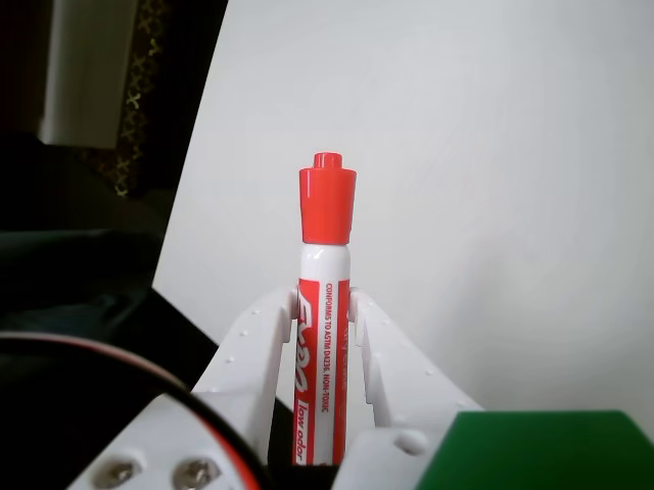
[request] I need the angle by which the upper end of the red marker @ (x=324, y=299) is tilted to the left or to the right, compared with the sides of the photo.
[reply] Right by 2 deg.
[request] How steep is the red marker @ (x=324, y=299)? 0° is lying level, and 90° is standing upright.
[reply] 5 deg.
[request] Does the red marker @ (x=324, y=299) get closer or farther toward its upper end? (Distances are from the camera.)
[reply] Closer.
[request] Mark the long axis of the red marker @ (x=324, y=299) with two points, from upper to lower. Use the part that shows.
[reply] (x=329, y=153) and (x=318, y=464)
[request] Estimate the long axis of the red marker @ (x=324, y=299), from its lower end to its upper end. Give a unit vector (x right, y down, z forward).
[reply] x=0.04, y=-1.00, z=-0.09
